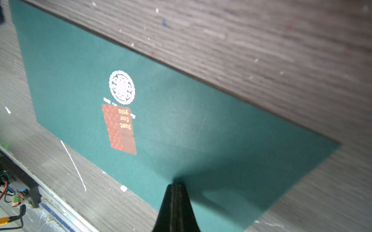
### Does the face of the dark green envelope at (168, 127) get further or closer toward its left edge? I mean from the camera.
Further.

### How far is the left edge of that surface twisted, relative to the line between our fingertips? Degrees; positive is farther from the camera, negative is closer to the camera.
21

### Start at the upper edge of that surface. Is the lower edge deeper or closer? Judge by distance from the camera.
Deeper.

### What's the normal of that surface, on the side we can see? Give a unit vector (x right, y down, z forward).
[-0.33, 0.35, -0.88]

